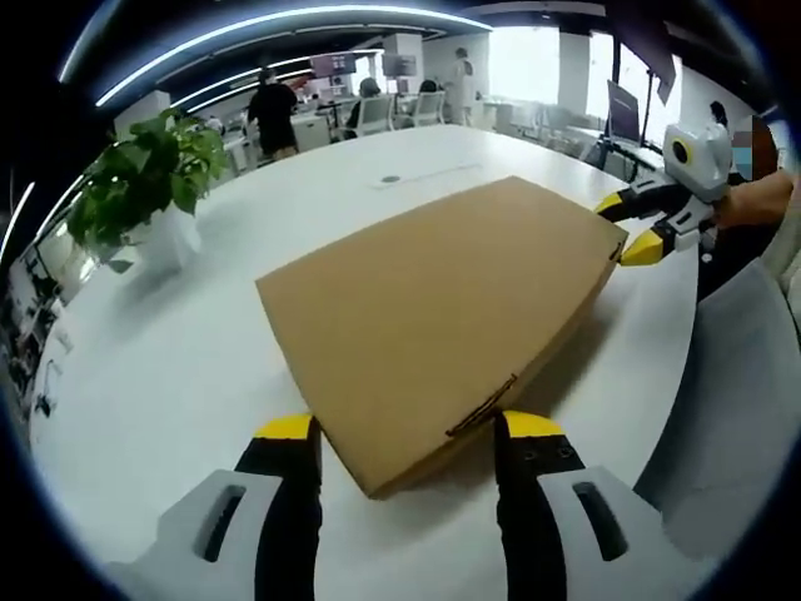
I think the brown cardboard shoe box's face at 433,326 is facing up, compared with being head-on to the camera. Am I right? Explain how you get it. Normal (right, down, forward): (-0.07, -0.68, -0.73)
Result: yes
